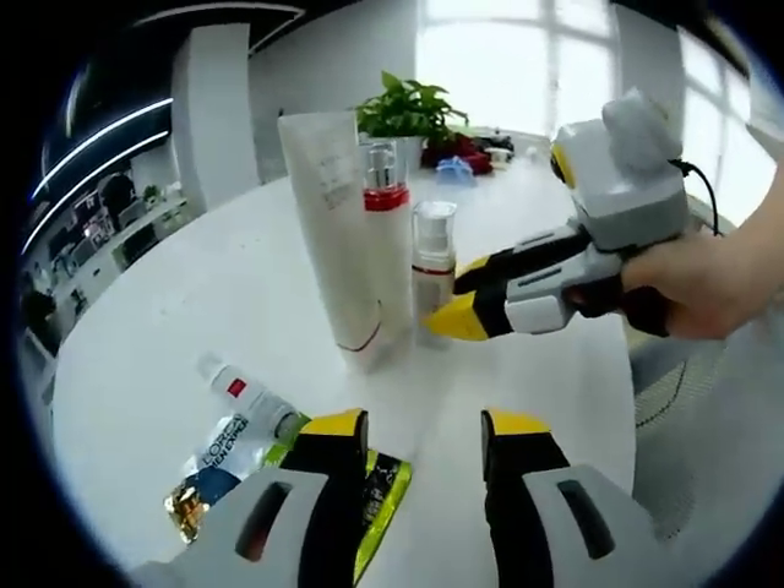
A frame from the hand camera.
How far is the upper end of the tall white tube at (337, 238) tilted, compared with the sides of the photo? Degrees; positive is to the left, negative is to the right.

10

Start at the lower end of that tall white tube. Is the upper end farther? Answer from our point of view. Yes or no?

no

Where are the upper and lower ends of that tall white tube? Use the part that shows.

(321, 108) and (365, 368)

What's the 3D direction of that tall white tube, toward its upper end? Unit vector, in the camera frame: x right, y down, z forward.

[-0.08, -0.81, -0.59]

